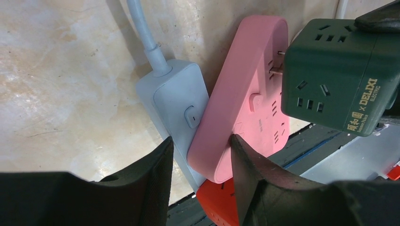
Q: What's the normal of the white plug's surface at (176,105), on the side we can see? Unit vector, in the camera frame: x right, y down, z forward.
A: (0.65, 0.32, -0.69)
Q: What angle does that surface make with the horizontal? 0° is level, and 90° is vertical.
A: 17 deg
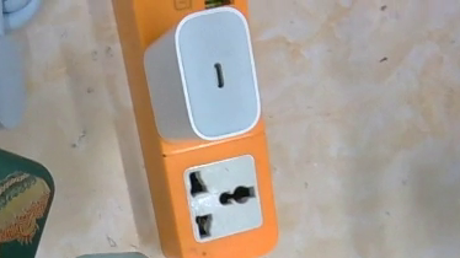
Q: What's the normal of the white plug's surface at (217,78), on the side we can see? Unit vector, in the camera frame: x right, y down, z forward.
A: (0.42, -0.06, -0.91)
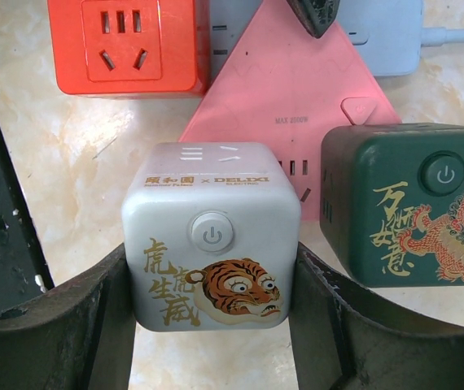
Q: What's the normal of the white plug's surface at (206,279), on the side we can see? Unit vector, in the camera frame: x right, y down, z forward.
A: (0.04, 0.29, -0.95)
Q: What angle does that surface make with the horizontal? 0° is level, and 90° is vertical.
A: 24 deg
